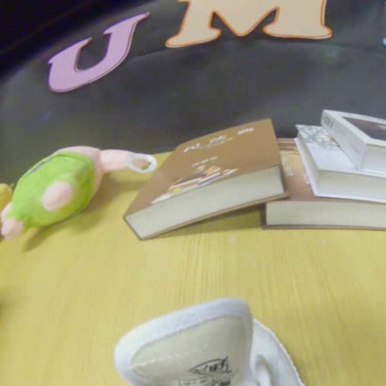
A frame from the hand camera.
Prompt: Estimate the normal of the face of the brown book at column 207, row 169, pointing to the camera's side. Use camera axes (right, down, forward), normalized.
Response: (-0.42, -0.82, -0.38)

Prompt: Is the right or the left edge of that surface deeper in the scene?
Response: the left edge

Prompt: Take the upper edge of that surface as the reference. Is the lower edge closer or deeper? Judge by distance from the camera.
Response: closer

